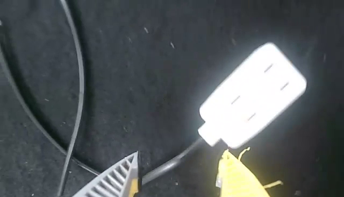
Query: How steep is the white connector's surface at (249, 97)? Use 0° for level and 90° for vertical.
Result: 4°
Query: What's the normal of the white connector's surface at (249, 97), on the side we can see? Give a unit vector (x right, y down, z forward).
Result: (-0.11, 0.00, -0.99)
